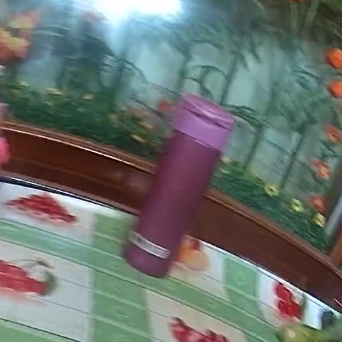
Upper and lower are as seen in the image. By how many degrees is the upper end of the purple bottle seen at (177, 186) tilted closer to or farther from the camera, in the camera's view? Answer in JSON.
{"direction": "closer", "degrees": 10}
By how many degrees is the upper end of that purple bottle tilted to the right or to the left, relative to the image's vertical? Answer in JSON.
{"direction": "right", "degrees": 22}
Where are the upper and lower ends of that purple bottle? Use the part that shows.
(210, 101) and (140, 270)
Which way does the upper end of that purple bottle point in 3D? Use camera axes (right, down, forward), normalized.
x=0.39, y=-0.91, z=-0.14
